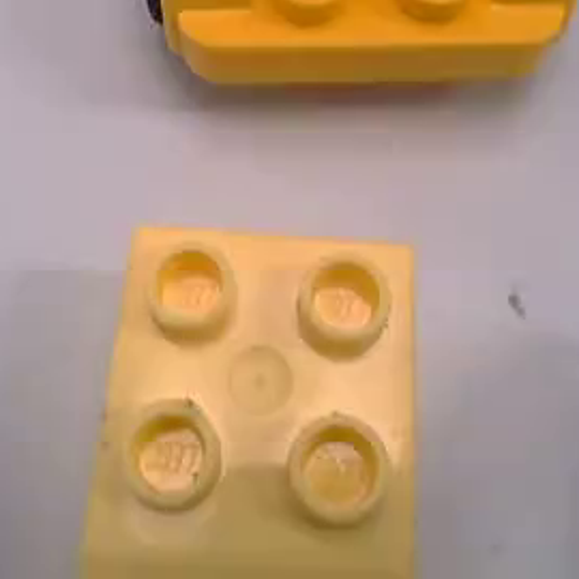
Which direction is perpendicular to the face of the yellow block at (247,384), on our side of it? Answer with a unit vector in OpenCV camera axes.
[0.03, -0.23, -0.97]

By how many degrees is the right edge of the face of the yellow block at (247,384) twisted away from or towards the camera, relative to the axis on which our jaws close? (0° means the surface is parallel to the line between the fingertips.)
1 degree away

